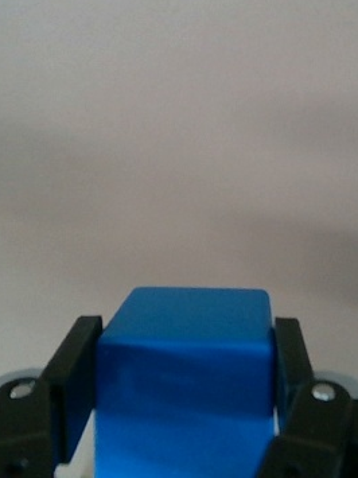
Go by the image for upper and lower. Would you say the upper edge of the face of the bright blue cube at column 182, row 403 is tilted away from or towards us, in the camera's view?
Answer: Towards.
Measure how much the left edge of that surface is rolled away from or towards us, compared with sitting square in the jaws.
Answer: Away by 4°.
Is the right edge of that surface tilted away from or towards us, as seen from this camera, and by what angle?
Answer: Towards by 9°.
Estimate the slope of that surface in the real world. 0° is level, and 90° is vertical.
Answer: 14°.
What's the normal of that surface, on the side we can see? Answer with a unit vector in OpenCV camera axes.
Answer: x=-0.15, y=0.17, z=-0.97
